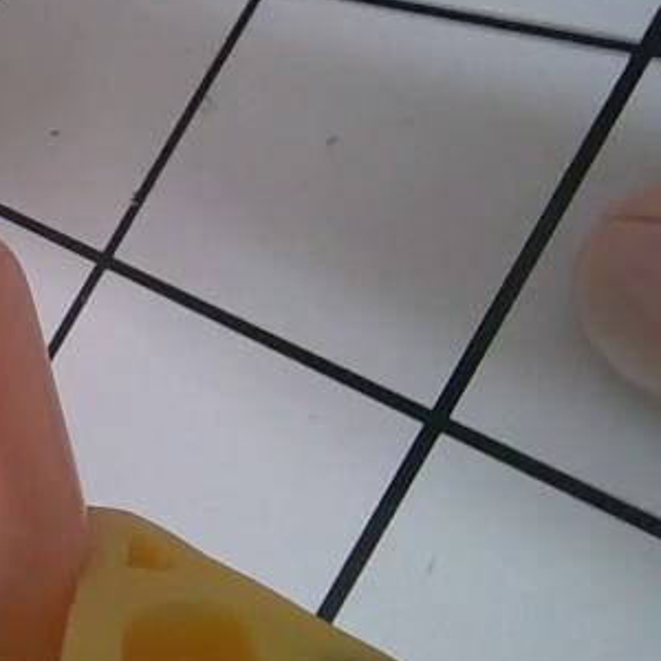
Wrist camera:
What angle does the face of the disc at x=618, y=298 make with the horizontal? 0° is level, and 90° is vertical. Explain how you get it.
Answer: Normal (right, down, forward): x=-0.61, y=0.07, z=-0.79
Up: x=-0.20, y=-0.28, z=-0.94
Result: 32°.
